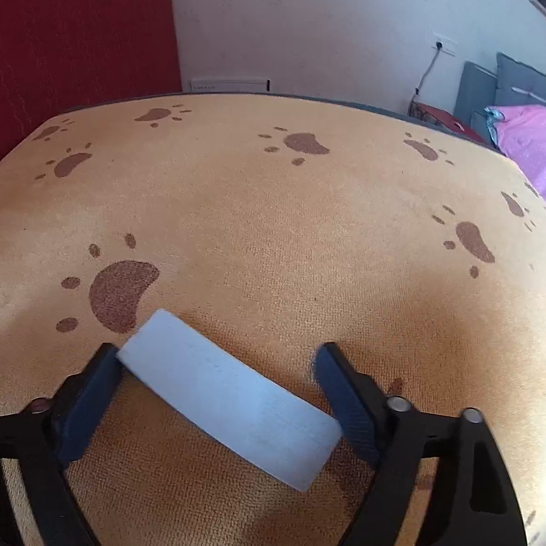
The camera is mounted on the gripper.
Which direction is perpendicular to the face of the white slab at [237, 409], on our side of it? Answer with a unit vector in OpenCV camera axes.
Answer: x=0.09, y=-0.57, z=-0.82
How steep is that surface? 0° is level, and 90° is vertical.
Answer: 2 degrees
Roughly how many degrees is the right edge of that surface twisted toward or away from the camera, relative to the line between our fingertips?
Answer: 4 degrees toward the camera
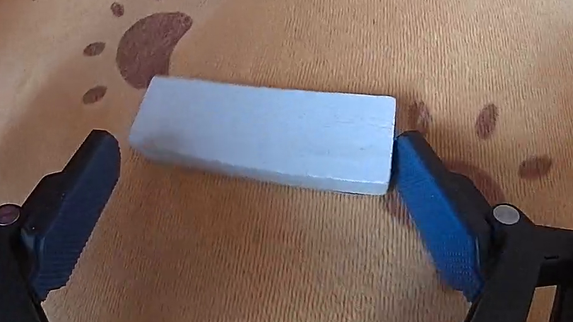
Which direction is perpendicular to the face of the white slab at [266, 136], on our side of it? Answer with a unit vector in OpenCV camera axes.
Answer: x=-0.17, y=-0.28, z=-0.95
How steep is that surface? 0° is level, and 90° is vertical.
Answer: 1 degree
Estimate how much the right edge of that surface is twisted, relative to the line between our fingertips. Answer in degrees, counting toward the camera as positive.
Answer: 14
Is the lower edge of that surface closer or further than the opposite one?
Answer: closer
